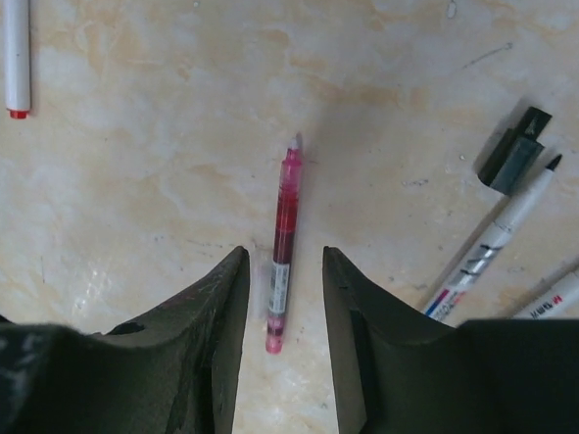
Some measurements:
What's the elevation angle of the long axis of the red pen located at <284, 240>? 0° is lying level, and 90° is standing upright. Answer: 2 degrees
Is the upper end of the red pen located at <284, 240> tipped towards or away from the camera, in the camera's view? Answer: towards
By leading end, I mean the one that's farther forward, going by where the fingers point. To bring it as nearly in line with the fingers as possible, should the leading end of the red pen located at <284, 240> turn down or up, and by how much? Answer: turn it 62 degrees down
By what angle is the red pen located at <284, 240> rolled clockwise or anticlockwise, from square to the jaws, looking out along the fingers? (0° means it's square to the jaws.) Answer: 6 degrees clockwise
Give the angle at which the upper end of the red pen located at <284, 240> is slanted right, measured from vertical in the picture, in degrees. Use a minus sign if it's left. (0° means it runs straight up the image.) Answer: 6
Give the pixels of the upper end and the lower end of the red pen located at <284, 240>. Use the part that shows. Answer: <294, 134> and <273, 353>
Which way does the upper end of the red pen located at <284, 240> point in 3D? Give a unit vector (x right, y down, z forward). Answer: [0.09, -0.91, -0.40]
